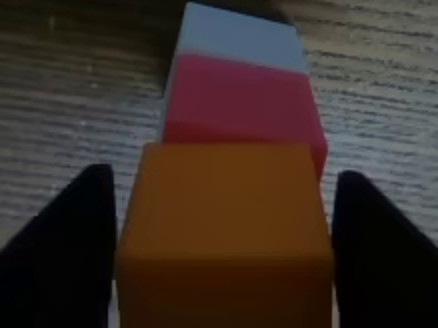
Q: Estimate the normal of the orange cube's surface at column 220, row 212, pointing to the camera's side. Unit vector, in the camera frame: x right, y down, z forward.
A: [0.01, -0.78, -0.62]
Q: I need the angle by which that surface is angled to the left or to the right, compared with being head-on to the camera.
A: Right by 1 deg
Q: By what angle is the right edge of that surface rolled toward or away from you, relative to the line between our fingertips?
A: Away by 1 deg
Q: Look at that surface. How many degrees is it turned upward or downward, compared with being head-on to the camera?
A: Up by 48 deg
